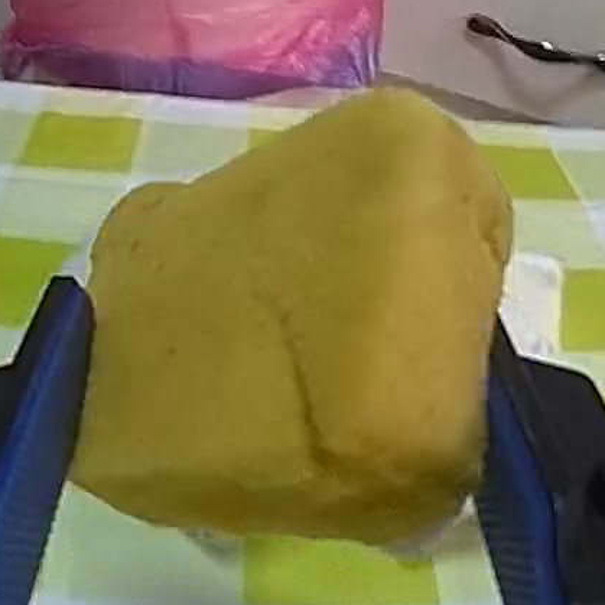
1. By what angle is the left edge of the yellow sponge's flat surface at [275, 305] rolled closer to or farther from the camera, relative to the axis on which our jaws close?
farther by 34 degrees
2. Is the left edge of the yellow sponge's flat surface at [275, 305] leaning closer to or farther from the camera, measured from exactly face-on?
farther
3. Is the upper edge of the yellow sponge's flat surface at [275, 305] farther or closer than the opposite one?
farther
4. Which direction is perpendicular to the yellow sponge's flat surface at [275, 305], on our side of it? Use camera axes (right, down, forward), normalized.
[-0.52, -0.44, -0.73]
